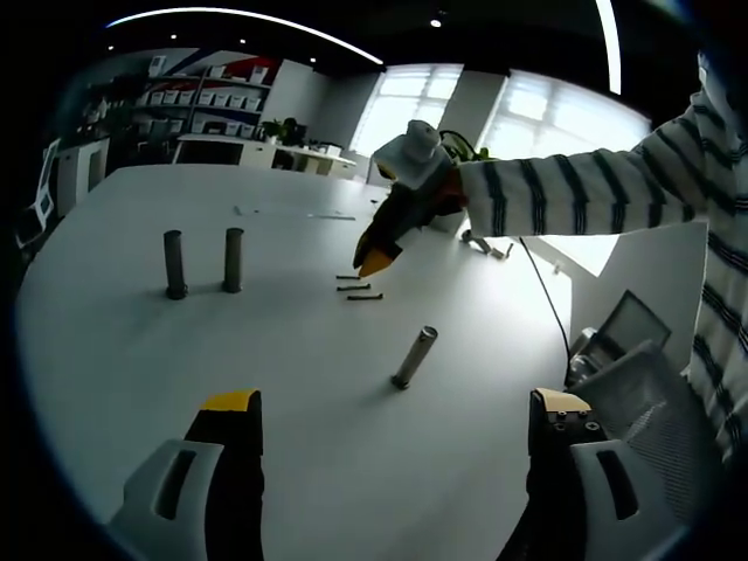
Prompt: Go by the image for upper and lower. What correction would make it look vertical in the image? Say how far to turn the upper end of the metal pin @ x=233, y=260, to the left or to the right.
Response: Turn it 1° left.

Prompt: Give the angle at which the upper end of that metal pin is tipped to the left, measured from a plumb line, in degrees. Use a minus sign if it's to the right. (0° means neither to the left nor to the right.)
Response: 2

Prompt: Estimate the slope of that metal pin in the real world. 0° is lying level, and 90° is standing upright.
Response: 88°.

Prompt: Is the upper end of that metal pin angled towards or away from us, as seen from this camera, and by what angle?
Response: 29° towards.

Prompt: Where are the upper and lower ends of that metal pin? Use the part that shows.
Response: x=234, y=228 and x=233, y=292

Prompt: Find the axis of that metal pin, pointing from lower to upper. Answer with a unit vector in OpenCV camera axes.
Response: [0.28, -0.84, -0.46]

